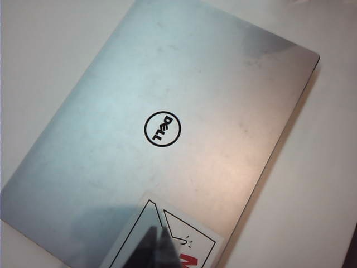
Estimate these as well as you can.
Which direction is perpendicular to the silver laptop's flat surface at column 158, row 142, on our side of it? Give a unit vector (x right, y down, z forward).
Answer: x=-0.05, y=-0.24, z=-0.97
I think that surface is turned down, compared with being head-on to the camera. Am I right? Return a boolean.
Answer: False
